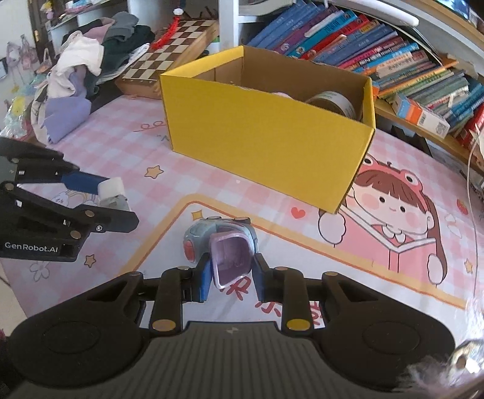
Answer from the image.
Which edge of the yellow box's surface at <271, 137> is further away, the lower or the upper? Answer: Lower.
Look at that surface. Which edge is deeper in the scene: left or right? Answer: Left.
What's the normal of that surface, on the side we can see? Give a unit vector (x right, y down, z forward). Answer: (-0.46, 0.66, -0.59)
